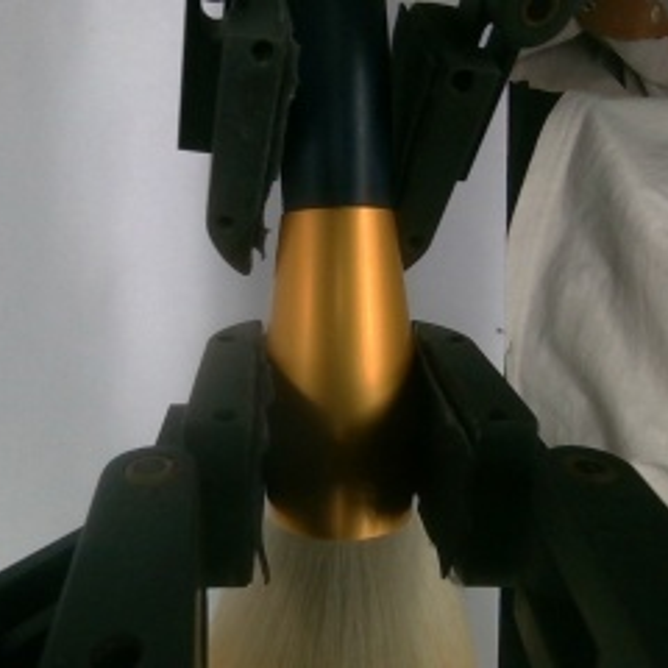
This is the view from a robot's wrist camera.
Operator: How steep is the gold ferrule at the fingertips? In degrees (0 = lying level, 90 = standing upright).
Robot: 7 deg
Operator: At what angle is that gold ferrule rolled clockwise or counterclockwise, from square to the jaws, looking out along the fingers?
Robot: CW by 1 deg
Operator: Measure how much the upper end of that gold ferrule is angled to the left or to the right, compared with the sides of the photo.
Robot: right by 1 deg
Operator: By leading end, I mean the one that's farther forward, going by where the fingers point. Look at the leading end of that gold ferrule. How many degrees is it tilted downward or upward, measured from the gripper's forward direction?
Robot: up by 72 deg
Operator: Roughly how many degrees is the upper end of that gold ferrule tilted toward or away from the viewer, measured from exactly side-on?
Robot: toward by 4 deg
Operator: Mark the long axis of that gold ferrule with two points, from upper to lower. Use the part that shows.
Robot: 342,207 and 336,538
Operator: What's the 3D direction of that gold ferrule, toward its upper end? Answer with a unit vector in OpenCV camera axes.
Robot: x=0.02, y=-1.00, z=0.00
